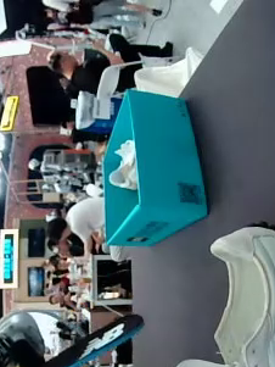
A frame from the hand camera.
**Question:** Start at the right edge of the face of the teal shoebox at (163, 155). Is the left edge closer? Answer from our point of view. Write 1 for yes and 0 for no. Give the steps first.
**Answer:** Normal (right, down, forward): x=0.29, y=-0.41, z=-0.86
Result: 1

